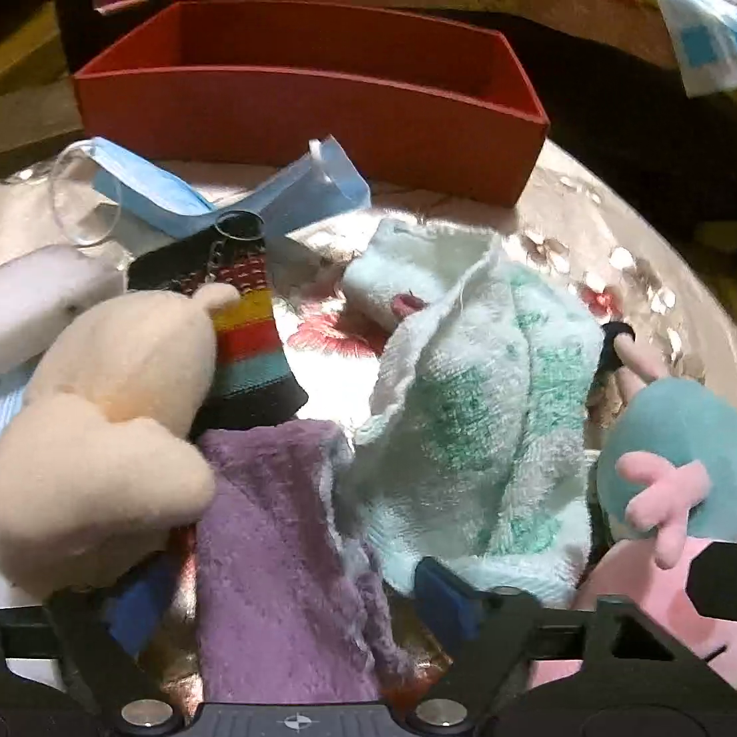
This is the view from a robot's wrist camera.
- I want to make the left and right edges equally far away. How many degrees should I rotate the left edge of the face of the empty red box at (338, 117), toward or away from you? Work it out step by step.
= Normal (right, down, forward): [-0.11, 0.81, -0.57]
Result: turn it toward me by 8 deg
